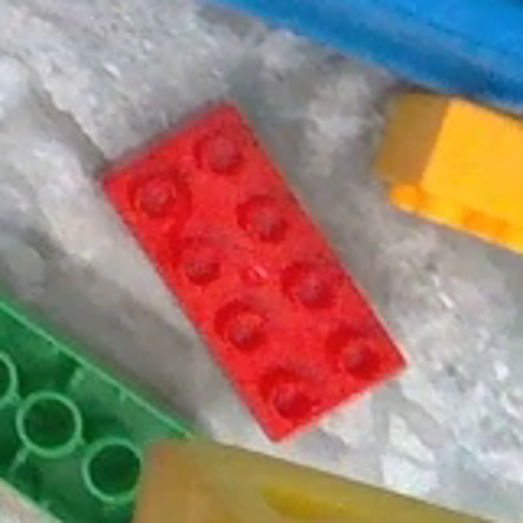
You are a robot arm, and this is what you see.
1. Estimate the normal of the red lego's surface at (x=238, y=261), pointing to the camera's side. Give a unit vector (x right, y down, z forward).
[0.23, 0.12, -0.97]
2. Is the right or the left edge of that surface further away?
right
